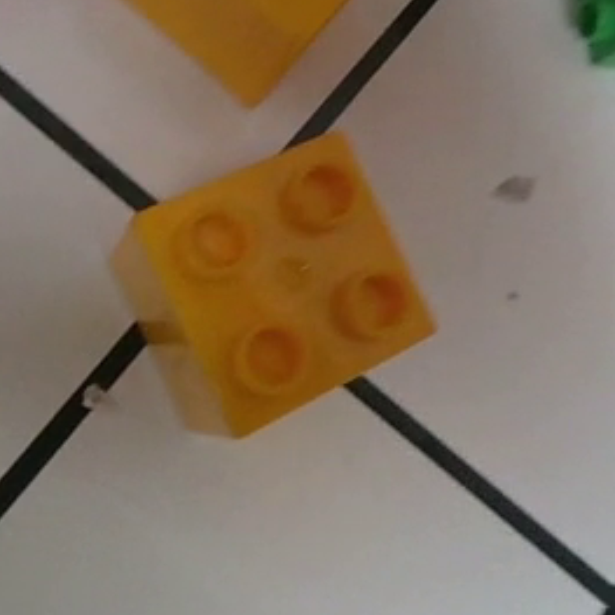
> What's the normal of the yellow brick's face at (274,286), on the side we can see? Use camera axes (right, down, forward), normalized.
[0.24, -0.12, -0.96]
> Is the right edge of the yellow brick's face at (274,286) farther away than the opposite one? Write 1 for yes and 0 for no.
1
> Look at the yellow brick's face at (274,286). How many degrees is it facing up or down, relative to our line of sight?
9 degrees up
